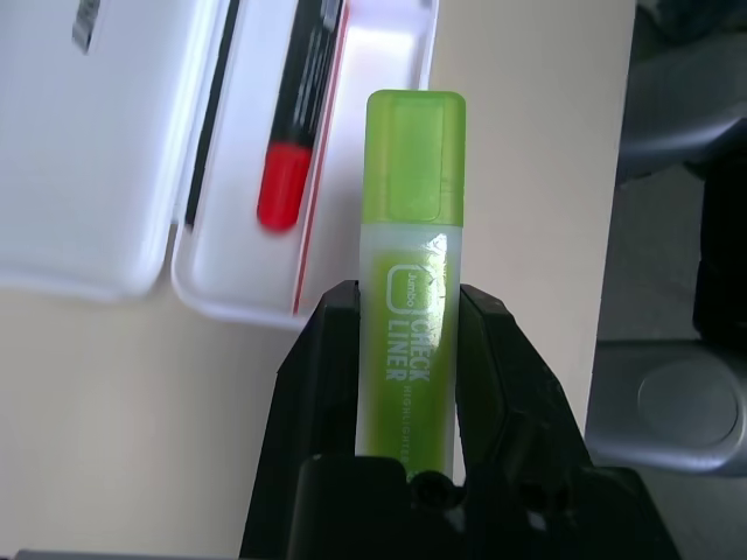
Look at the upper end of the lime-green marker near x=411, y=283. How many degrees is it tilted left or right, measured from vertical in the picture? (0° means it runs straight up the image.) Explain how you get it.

Ends: upper x=419, y=91; lower x=402, y=474
Result: Right by 3 degrees

